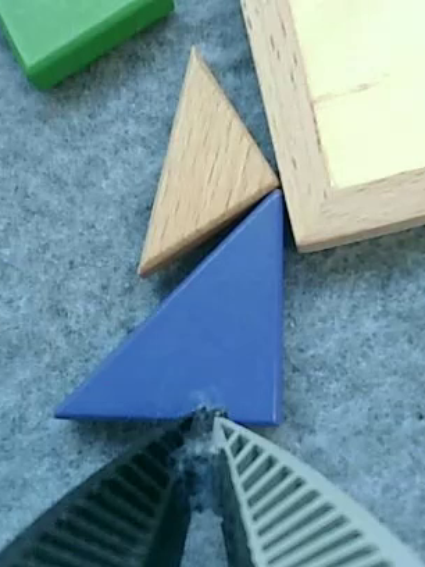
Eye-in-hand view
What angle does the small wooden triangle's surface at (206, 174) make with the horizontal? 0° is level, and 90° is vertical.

1°

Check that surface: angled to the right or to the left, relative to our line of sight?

left

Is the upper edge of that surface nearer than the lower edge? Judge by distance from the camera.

no

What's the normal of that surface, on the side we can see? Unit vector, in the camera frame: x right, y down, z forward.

(-0.19, -0.14, -0.97)

